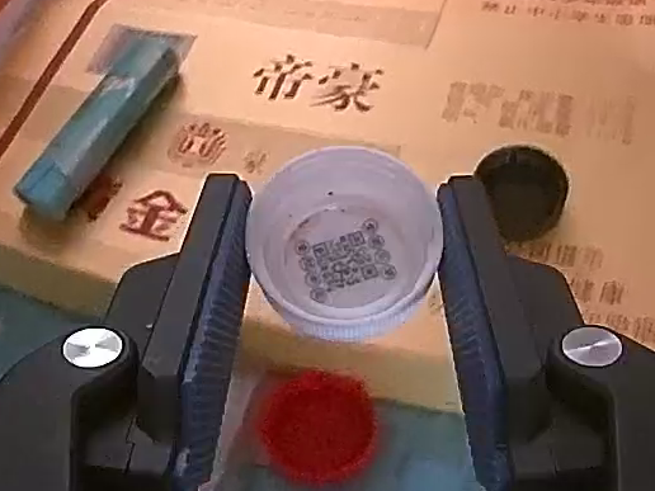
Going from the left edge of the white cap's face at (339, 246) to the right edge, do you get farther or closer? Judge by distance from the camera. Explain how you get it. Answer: Normal (right, down, forward): x=-0.16, y=0.02, z=-0.99
Result: closer
